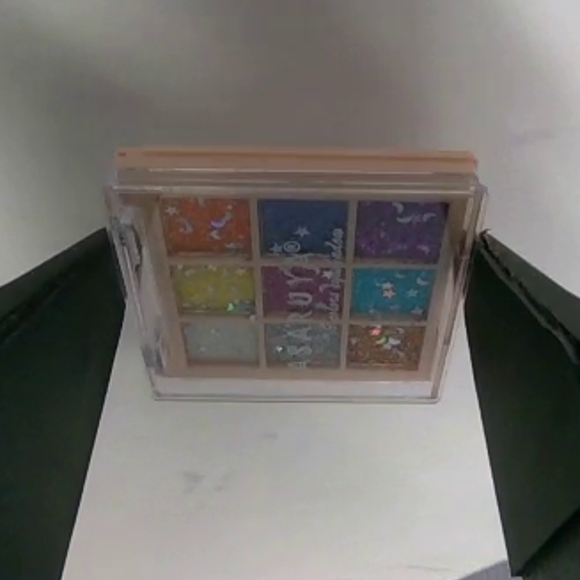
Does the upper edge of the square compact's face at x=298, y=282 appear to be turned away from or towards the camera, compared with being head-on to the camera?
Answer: Towards the camera
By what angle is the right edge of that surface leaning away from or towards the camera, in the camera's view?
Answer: 0°
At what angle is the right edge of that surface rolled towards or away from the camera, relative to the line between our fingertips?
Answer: 2° away from the camera
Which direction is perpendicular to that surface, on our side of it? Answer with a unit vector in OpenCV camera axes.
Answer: (-0.01, 0.74, -0.68)
